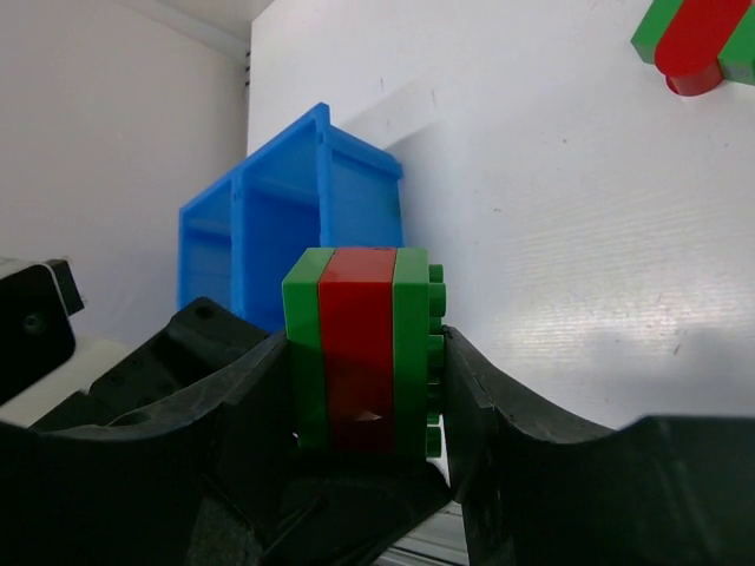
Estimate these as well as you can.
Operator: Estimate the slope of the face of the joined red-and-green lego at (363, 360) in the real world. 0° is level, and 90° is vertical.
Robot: 49°
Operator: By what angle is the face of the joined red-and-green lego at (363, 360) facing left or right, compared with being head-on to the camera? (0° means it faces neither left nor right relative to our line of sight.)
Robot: 6° left
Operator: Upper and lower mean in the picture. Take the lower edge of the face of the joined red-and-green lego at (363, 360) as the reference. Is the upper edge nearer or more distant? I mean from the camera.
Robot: nearer
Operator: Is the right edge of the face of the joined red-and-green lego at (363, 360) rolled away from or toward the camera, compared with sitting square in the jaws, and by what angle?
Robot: 2° toward the camera
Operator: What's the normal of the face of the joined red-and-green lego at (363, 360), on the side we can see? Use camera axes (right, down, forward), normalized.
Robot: (-0.06, 0.35, -0.94)
